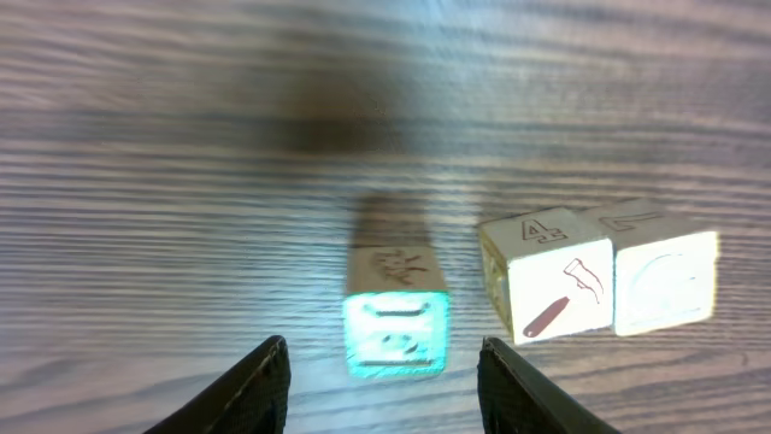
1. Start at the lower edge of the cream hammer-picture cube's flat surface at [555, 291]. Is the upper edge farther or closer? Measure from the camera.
closer
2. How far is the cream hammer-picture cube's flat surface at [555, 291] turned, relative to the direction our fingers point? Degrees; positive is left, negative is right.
-4
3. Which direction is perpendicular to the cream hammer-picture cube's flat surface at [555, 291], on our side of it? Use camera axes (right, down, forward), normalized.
(0.07, 0.31, -0.95)
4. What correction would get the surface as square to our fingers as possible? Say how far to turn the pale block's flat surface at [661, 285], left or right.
turn it 6° left
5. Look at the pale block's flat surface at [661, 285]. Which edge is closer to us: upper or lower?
upper
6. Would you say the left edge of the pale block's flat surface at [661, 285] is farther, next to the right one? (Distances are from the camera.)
nope
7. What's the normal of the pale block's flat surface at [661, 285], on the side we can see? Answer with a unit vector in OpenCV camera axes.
(0.10, 0.29, -0.95)
